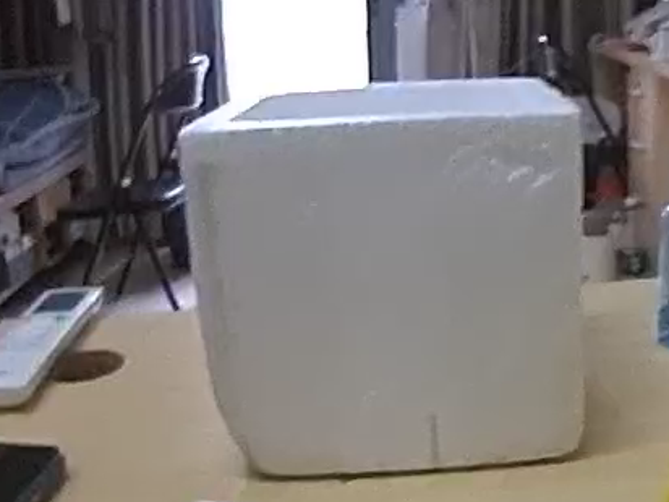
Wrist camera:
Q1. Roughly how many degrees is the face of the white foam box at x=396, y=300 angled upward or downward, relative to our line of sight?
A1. down by 18 deg

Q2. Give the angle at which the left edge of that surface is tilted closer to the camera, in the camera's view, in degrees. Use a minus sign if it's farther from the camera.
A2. -1

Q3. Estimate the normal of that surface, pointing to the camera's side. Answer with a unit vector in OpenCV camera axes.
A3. (-0.07, 0.26, -0.96)

